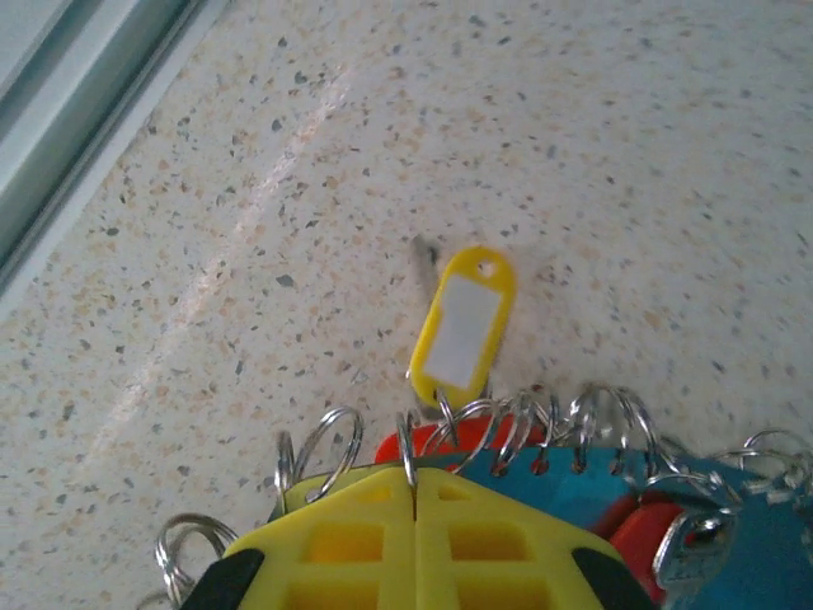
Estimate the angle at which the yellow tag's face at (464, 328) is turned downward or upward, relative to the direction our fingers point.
32 degrees up

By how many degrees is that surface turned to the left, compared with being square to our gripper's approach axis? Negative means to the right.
-3

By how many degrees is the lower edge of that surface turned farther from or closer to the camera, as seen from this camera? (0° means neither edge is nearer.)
3 degrees closer

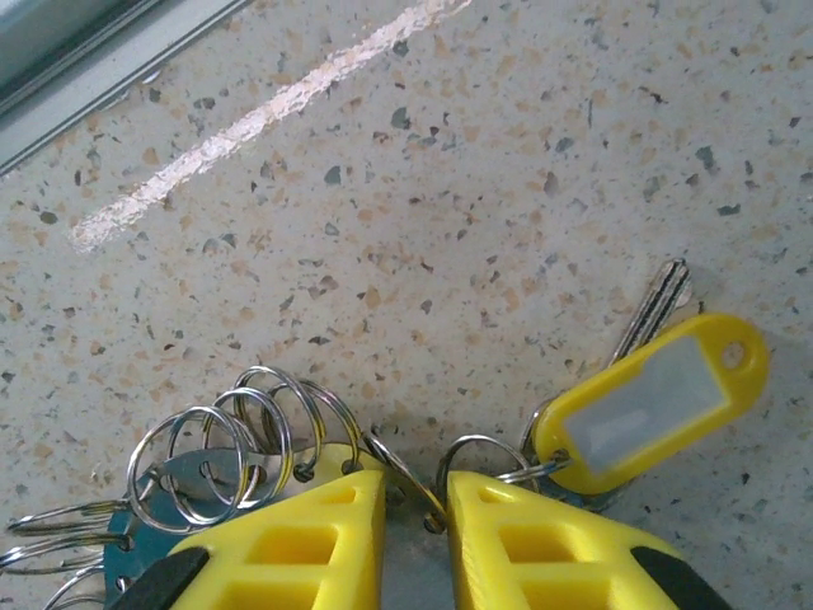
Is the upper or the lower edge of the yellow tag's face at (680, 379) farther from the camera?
lower

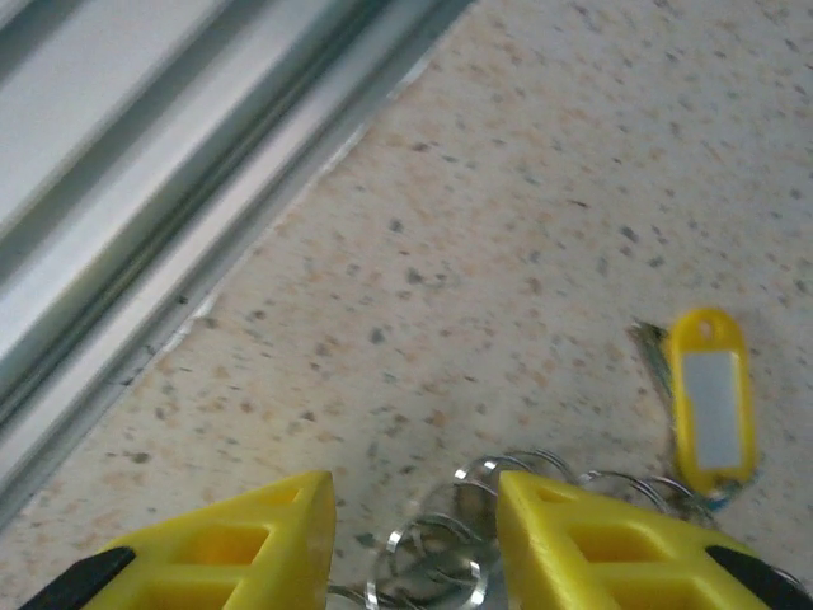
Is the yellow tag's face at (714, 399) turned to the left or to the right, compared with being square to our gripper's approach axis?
right

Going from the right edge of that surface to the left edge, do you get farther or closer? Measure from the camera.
closer

